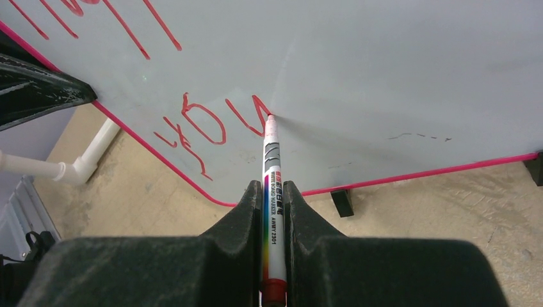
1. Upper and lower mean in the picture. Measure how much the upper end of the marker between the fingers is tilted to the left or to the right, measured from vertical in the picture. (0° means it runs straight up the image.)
1 degree to the left
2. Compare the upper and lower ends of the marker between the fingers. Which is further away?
The upper end
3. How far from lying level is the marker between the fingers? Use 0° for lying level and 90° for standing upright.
34 degrees
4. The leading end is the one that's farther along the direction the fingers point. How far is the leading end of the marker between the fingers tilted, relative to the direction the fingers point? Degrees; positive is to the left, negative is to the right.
1
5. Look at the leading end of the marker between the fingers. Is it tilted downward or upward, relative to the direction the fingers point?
Downward
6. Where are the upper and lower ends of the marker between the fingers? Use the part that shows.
(271,115) and (274,306)
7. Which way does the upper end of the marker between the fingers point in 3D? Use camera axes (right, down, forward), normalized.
(-0.01, -0.51, 0.86)
